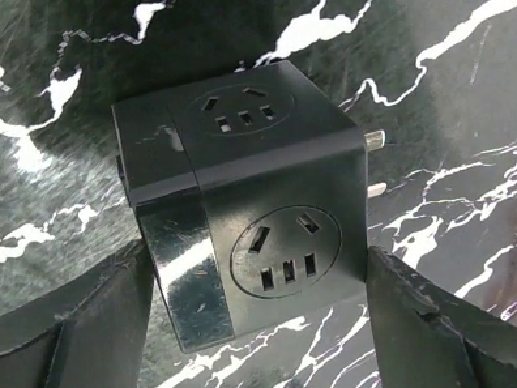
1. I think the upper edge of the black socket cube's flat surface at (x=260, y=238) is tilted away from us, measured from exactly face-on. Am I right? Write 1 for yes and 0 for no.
0
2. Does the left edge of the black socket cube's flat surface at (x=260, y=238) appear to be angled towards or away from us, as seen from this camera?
towards us
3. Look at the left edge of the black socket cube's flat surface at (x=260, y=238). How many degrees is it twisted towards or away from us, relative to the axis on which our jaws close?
towards us by 18°
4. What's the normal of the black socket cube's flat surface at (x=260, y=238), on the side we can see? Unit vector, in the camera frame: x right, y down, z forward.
x=0.29, y=0.51, z=-0.81
